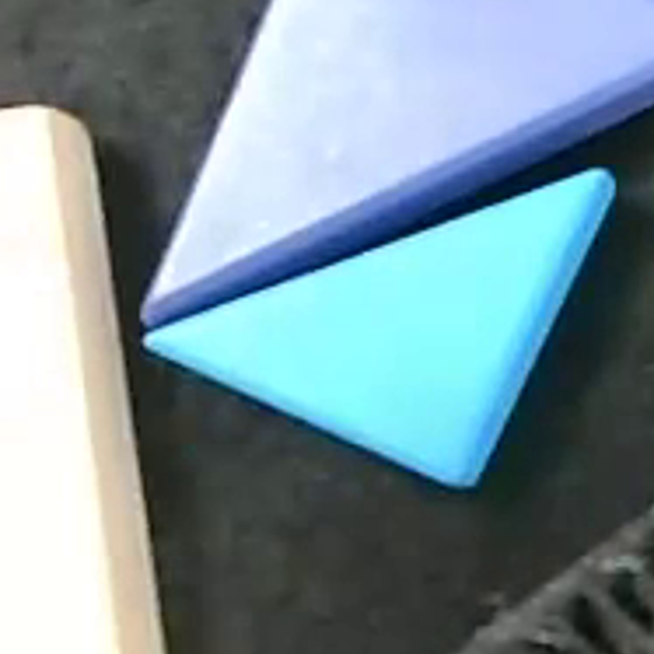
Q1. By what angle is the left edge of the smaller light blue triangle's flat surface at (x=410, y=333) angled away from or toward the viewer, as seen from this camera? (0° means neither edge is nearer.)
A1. 17 degrees away

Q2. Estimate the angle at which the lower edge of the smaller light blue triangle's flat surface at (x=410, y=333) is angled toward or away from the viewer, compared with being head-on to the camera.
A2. 7 degrees toward

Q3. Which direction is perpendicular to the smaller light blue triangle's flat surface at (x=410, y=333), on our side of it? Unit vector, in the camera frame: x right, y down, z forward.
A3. (-0.34, -0.13, -0.93)

